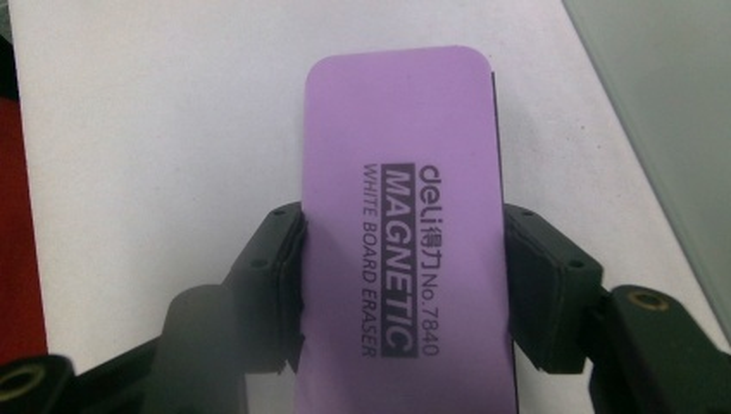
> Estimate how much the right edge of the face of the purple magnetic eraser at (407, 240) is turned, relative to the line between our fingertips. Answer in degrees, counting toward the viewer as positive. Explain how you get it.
Normal (right, down, forward): x=-0.13, y=-0.11, z=-0.99
Line between the fingertips: x=1.00, y=0.01, z=0.01
Result: 8
